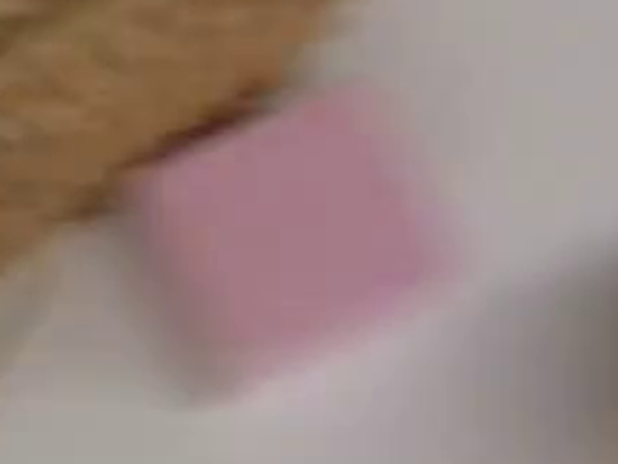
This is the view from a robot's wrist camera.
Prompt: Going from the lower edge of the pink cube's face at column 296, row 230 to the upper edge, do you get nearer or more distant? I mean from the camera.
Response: more distant

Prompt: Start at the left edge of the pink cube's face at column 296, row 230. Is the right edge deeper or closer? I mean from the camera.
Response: deeper

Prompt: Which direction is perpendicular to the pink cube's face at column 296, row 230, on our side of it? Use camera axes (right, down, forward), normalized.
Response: x=0.15, y=-0.20, z=-0.97

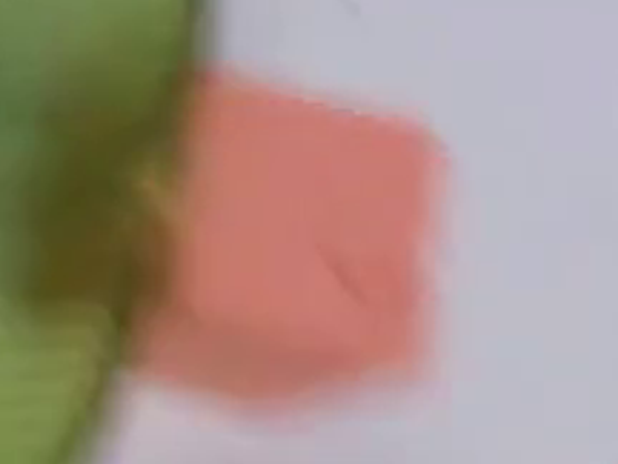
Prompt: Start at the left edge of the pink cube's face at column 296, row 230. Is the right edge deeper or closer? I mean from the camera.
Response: deeper

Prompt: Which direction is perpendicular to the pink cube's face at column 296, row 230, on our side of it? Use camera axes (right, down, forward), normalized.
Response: x=0.59, y=-0.20, z=-0.78

